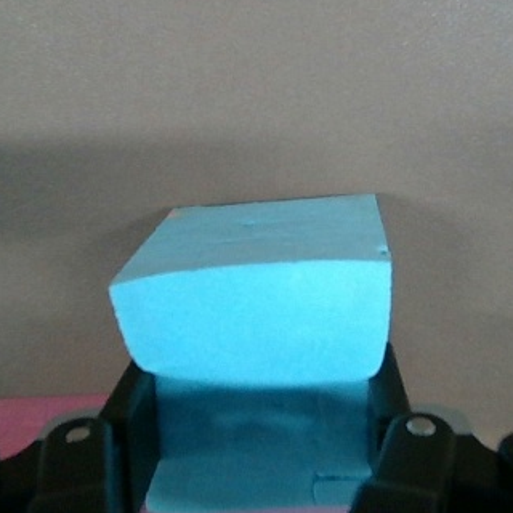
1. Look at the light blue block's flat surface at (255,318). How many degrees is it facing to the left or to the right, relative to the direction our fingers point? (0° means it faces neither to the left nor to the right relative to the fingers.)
3 degrees left
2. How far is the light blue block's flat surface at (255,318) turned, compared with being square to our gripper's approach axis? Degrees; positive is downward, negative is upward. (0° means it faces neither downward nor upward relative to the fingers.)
4
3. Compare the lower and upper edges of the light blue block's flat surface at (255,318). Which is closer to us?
Upper
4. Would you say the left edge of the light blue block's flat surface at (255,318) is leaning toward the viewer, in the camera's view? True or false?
False
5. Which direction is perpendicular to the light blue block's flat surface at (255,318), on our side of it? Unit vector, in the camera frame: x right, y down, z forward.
(-0.13, 0.36, -0.93)
